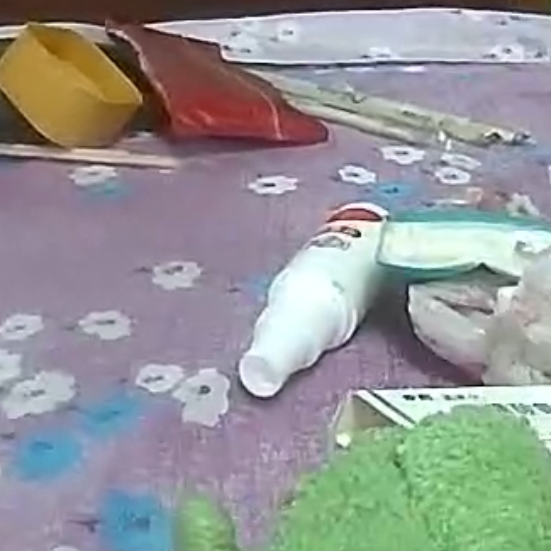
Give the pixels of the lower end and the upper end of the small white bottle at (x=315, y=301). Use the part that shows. (x=254, y=397) and (x=377, y=207)
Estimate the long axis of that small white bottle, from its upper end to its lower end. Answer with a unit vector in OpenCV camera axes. [-0.42, 0.59, -0.68]
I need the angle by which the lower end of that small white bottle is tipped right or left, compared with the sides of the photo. 33° left
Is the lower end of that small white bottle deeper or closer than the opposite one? closer
